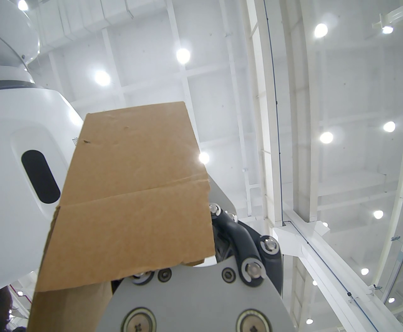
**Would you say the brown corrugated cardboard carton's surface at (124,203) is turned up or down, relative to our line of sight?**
up

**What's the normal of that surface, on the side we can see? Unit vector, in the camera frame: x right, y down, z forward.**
(0.07, -0.58, -0.81)

